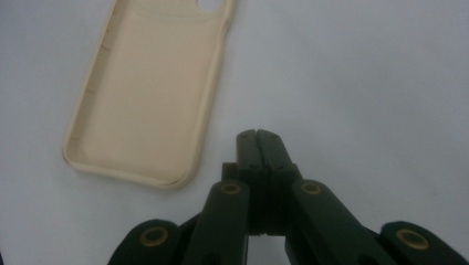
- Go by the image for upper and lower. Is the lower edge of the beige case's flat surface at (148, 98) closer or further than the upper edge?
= Closer.
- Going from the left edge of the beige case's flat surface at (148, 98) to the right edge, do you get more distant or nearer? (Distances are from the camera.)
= Nearer.
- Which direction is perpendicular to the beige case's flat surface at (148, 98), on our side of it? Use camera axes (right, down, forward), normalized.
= (-0.10, -0.22, -0.97)
